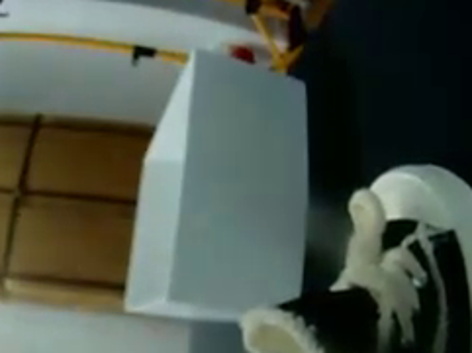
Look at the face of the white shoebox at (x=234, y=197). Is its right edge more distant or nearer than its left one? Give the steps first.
Normal (right, down, forward): [0.37, -0.32, -0.87]
Result: More distant.
